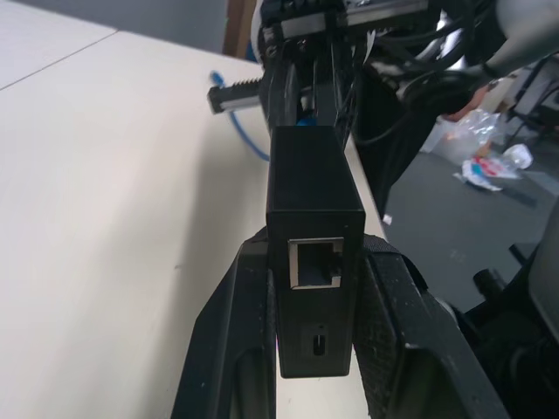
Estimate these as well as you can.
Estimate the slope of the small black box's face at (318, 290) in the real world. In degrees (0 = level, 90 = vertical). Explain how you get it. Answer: Normal (right, down, forward): x=-0.01, y=0.41, z=-0.91
Up: x=0.25, y=-0.76, z=-0.60
Result: 76 deg.
